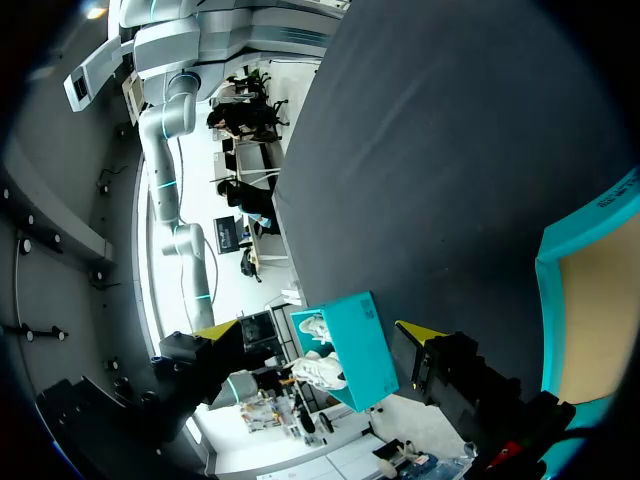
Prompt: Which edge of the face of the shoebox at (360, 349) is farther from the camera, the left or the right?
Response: right

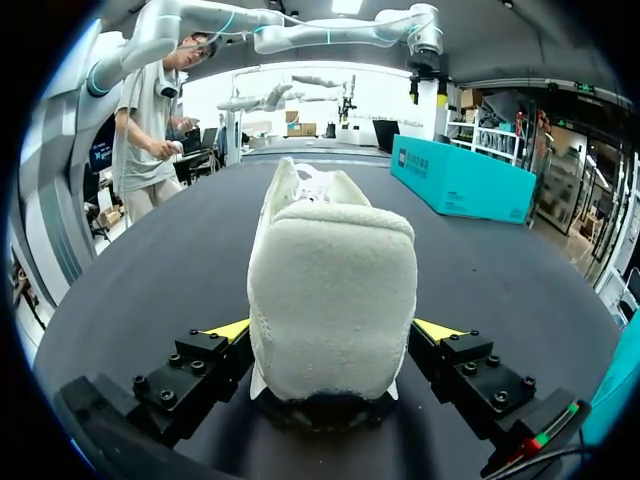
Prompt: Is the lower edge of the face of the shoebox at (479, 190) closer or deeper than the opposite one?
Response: deeper

